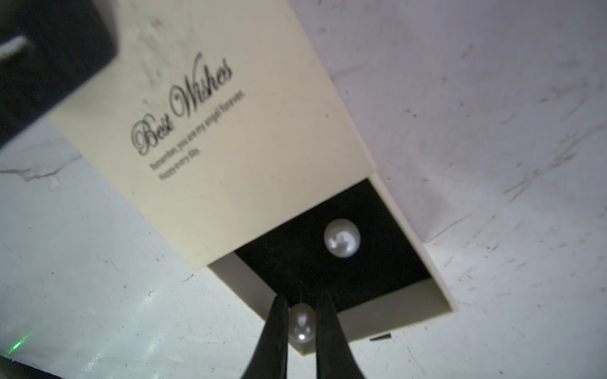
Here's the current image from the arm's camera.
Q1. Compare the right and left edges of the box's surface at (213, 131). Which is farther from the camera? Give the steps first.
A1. Normal (right, down, forward): (-0.11, 0.43, -0.89)
Result: The left edge

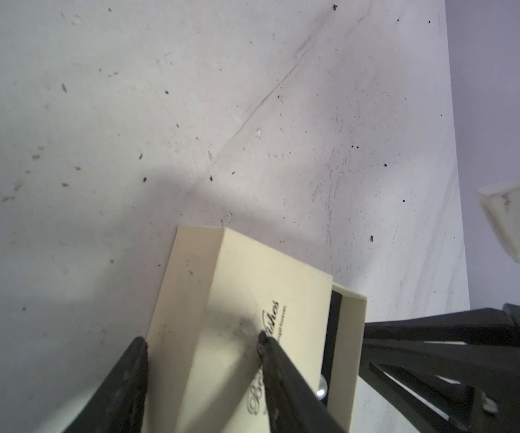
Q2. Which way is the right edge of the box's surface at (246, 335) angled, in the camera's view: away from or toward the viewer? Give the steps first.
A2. Normal (right, down, forward): (0.74, -0.03, -0.67)
Result: Away from the viewer

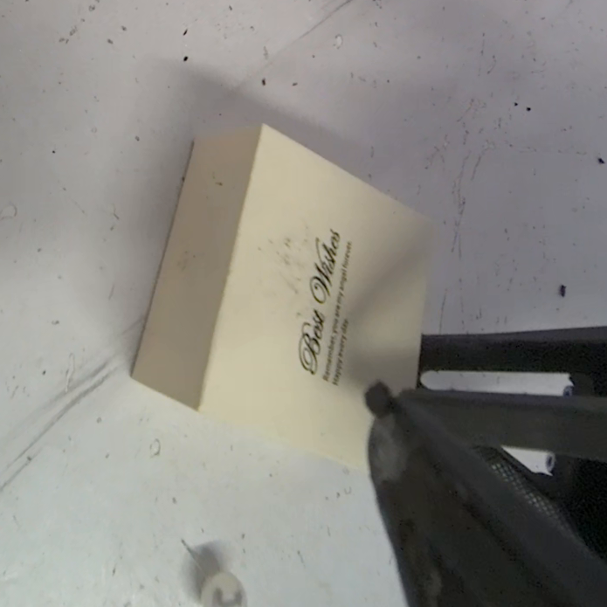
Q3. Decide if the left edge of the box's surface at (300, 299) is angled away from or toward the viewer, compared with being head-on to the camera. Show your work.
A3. Normal (right, down, forward): (0.71, 0.06, -0.71)
Result: Toward the viewer

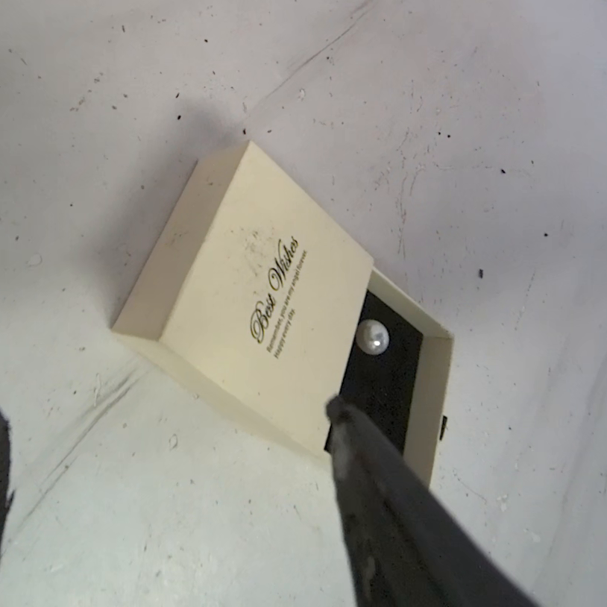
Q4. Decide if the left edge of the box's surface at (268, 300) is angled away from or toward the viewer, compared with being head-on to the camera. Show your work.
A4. Normal (right, down, forward): (0.70, -0.02, -0.71)
Result: Toward the viewer

